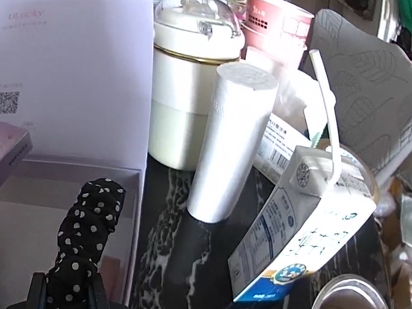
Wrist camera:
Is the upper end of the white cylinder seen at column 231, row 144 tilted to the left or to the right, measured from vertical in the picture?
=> Right
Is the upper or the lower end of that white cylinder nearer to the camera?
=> Upper
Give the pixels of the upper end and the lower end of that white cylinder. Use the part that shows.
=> column 252, row 65 and column 201, row 221
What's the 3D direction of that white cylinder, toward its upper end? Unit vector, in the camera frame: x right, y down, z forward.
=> [0.24, -0.76, -0.61]
